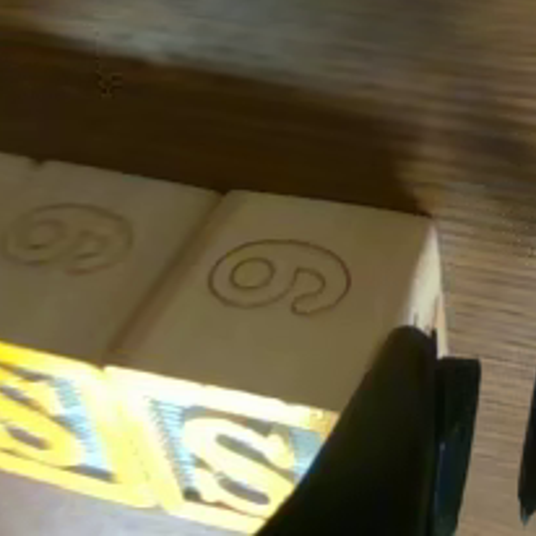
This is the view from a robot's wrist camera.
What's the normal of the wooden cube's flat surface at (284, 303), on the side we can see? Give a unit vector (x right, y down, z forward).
x=-0.15, y=-0.66, z=-0.74

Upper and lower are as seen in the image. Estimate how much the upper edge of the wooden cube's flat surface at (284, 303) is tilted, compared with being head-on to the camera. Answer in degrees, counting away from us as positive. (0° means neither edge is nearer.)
40

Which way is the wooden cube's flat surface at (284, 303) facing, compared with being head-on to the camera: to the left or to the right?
left

